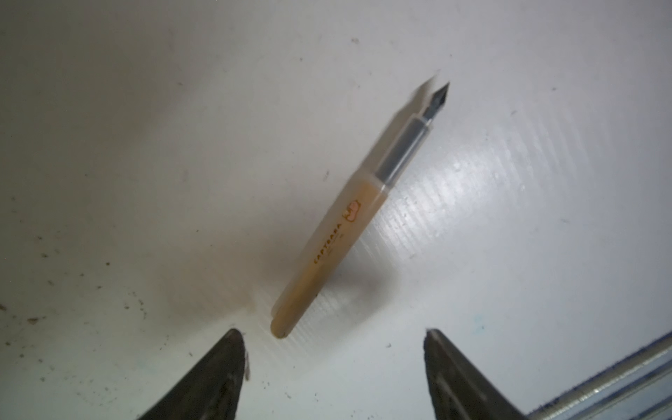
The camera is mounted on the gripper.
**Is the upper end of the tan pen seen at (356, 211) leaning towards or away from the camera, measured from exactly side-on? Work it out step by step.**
Ends: upper (448, 83); lower (269, 331)
Axis, lower to upper (right, down, forward): (0.59, -0.78, -0.22)
Result: Towards the camera.

